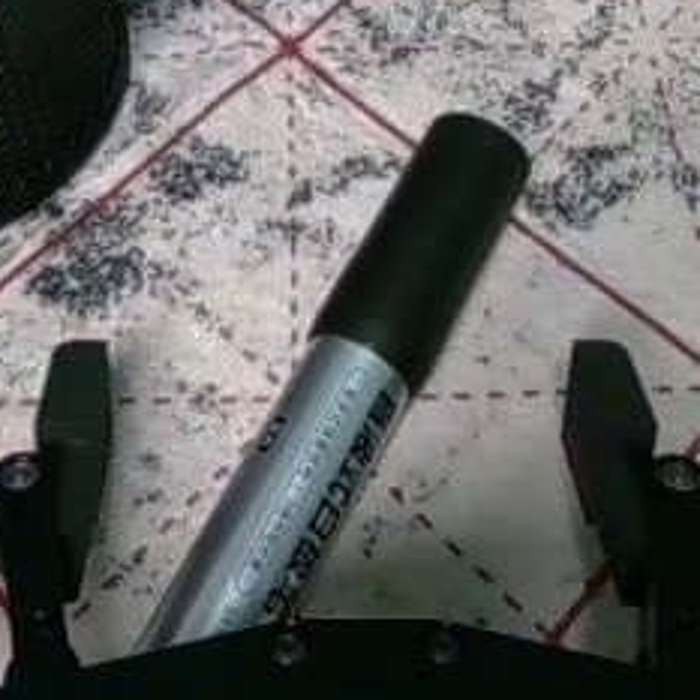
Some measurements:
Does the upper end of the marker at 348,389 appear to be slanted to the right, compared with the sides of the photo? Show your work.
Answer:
Ends: upper 495,127; lower 182,683
Result: Yes
